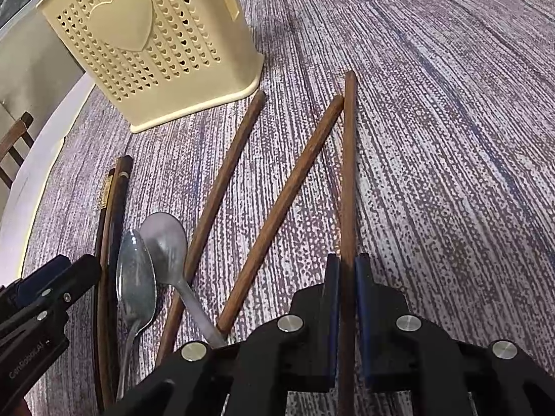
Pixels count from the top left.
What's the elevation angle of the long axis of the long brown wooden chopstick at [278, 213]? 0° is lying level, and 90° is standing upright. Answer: 1°
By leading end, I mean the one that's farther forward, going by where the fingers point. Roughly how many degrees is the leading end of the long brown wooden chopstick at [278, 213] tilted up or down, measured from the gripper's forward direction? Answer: 45° up
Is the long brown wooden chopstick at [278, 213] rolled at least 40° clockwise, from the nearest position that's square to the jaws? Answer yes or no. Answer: no
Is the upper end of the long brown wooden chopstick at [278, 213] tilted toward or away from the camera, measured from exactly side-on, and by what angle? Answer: 21° away
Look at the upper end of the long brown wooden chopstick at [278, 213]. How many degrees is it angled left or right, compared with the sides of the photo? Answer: 27° right
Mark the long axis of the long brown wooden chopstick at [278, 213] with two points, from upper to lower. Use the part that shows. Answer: [342, 95] and [219, 333]
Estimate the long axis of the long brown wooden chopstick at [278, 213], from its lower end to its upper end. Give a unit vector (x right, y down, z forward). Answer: x=0.45, y=-0.84, z=0.31
